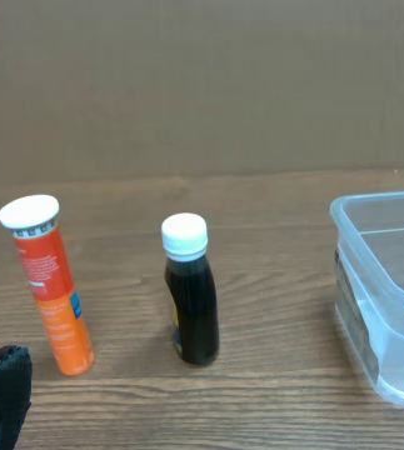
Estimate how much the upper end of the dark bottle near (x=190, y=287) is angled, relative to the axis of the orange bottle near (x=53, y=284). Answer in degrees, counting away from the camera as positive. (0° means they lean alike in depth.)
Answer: 9
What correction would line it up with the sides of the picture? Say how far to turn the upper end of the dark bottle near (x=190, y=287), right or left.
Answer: Turn it right by 7 degrees
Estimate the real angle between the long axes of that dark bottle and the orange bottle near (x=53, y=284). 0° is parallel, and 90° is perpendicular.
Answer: 9 degrees
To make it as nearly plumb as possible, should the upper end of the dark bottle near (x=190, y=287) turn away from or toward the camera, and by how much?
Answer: Turn it toward the camera by 7 degrees
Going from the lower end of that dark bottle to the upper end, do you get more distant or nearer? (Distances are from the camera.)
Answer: Nearer
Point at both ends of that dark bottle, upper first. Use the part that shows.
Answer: (x=182, y=213) and (x=200, y=365)
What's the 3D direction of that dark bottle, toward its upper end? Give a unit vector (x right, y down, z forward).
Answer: (-0.09, -0.91, -0.40)
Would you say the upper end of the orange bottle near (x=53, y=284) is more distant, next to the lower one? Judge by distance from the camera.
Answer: No
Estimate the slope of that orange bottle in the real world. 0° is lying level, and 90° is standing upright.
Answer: 88 degrees
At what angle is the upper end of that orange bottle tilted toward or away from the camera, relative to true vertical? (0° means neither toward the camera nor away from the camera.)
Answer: Toward the camera by 2 degrees
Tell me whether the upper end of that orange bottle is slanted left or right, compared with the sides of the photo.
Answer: Left
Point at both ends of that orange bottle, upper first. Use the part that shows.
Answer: (x=26, y=196) and (x=81, y=373)
